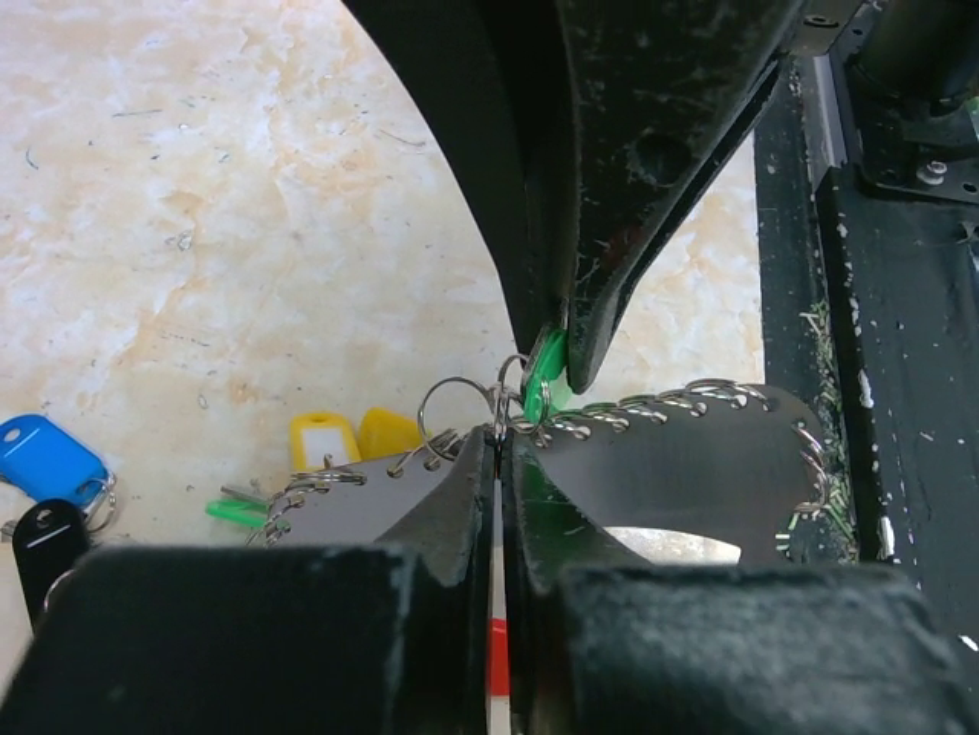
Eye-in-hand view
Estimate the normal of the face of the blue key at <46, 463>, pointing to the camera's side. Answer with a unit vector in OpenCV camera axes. x=0.07, y=-0.58, z=-0.81
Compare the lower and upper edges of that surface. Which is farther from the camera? Upper
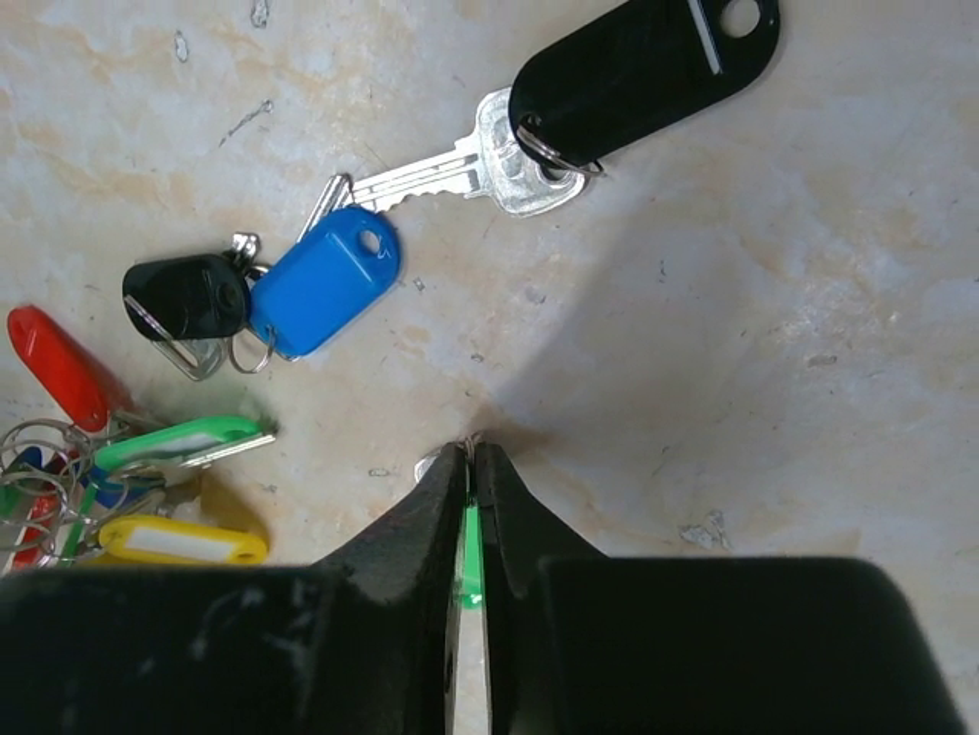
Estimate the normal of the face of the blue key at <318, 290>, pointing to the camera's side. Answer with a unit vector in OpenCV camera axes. x=-0.26, y=0.43, z=-0.87
